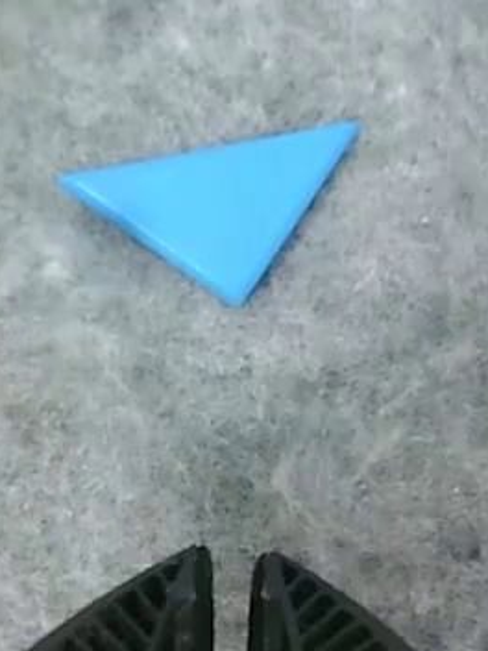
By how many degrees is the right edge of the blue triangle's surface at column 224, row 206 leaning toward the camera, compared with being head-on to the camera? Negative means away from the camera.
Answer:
-2
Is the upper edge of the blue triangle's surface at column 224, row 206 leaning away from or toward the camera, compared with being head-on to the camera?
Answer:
Away from the camera.
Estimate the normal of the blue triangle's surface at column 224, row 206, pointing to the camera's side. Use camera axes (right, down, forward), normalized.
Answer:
(0.05, -0.09, -0.99)
